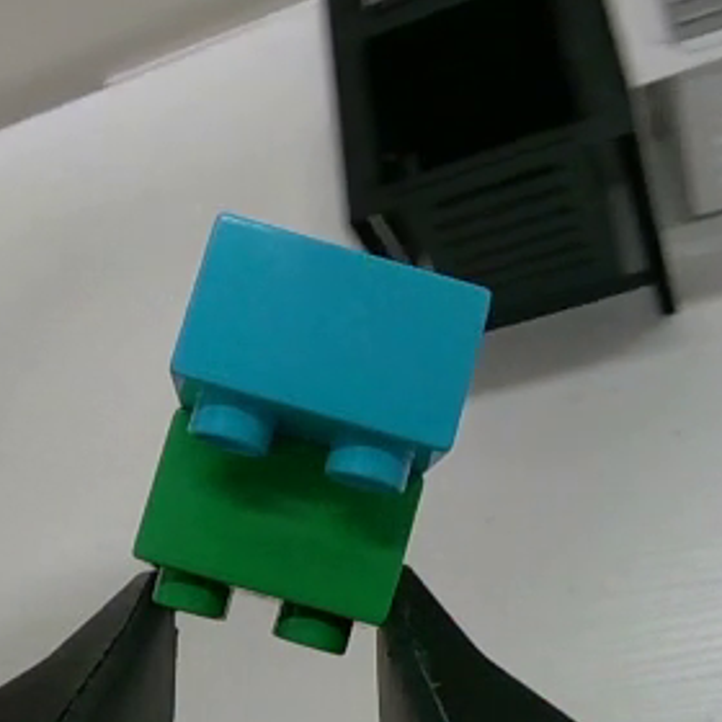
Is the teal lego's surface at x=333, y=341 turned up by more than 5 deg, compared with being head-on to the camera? yes
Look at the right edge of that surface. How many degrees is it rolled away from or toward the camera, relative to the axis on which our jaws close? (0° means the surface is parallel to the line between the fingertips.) 5 deg away from the camera
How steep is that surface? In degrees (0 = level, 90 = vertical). 32 deg
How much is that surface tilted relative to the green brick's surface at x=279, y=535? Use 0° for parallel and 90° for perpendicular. 6 deg
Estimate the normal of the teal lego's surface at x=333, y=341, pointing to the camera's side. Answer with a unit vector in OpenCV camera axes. x=0.12, y=-0.26, z=-0.96
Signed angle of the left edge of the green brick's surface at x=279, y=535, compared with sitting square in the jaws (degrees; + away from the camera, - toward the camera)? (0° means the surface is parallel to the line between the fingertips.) -4
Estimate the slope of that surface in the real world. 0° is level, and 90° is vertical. 34 deg
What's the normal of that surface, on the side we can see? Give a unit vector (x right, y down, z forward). x=0.12, y=-0.15, z=-0.98
